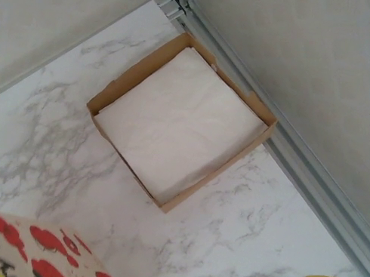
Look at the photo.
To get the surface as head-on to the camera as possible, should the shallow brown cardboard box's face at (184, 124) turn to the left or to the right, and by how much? turn it to the right by 5°
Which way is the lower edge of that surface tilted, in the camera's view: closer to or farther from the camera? closer to the camera
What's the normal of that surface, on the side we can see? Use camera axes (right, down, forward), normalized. (-0.07, -0.37, -0.93)
